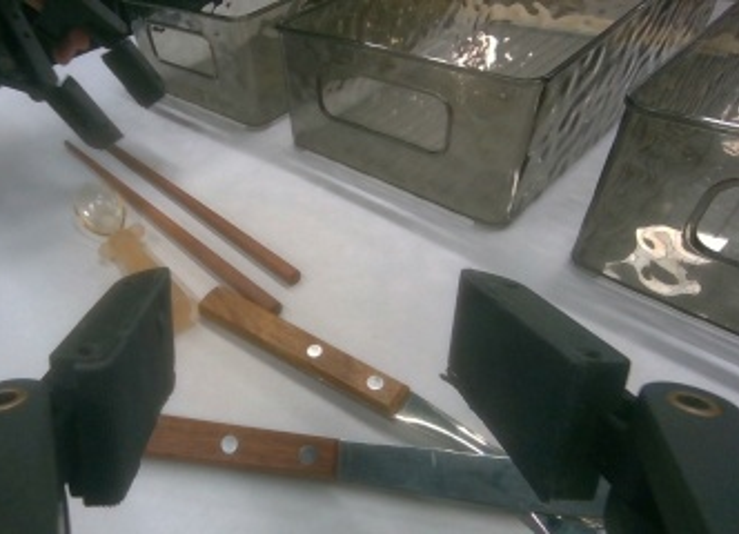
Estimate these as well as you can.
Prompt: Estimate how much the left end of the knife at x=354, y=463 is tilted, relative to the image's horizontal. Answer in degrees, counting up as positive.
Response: 8

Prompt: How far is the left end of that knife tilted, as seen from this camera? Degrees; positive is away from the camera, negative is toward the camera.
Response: 0

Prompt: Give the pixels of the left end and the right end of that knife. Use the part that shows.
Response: x=149, y=434 and x=598, y=497

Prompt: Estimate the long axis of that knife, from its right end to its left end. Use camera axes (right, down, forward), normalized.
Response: (-1.00, -0.06, 0.00)

